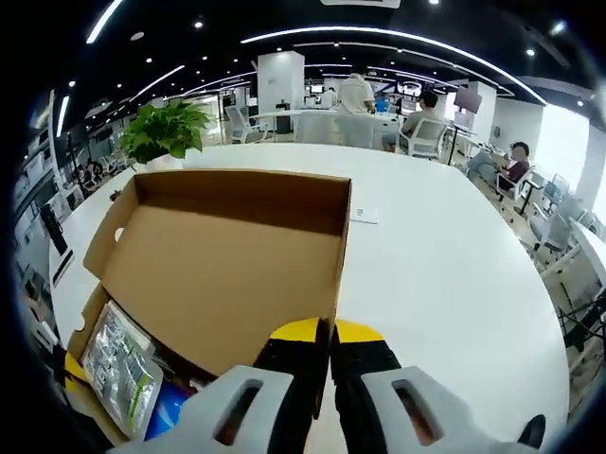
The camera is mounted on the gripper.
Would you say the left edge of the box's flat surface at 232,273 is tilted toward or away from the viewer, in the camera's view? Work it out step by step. Normal (right, down, forward): x=-0.09, y=-0.63, z=-0.77
Result: away from the viewer
